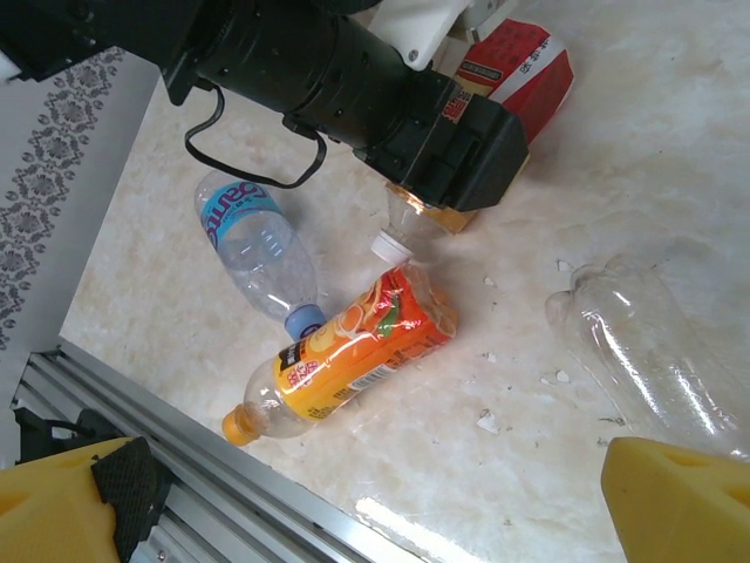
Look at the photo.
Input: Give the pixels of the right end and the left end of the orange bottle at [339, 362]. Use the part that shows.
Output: [443, 291] and [226, 438]
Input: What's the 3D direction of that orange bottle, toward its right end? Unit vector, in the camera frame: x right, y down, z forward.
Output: (0.76, -0.56, -0.32)
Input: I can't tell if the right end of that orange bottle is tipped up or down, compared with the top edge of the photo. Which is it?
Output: up
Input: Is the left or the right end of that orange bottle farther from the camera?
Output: left
